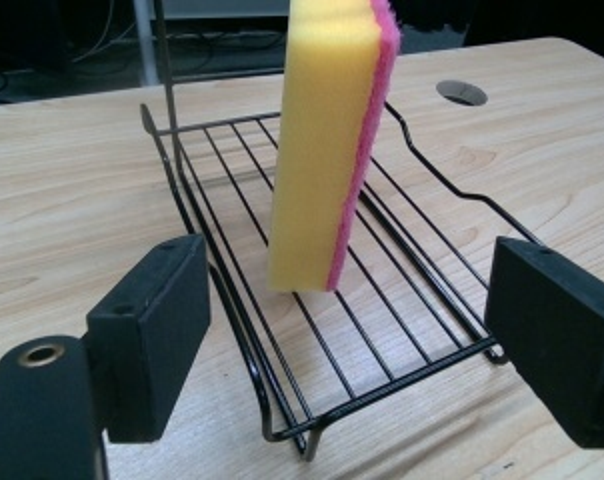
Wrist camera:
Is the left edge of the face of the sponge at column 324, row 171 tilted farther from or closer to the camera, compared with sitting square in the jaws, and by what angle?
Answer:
Farther by 8 degrees
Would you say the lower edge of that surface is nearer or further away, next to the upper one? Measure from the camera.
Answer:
Further away
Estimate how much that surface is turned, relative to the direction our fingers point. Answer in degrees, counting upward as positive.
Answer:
-26
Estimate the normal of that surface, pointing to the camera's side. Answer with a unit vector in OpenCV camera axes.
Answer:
[-0.14, 0.69, -0.71]
